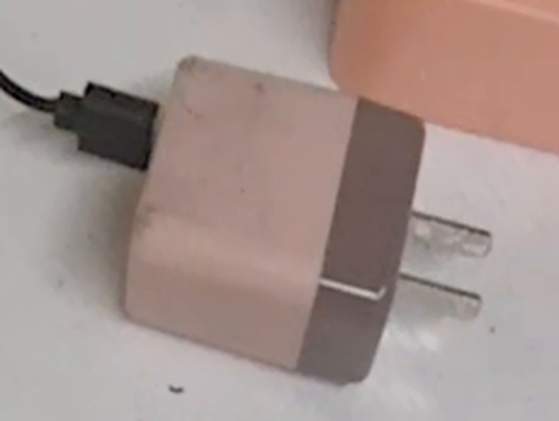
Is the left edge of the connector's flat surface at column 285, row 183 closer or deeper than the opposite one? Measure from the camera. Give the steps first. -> Normal (right, down, forward): x=0.12, y=-0.58, z=-0.81
Result: closer
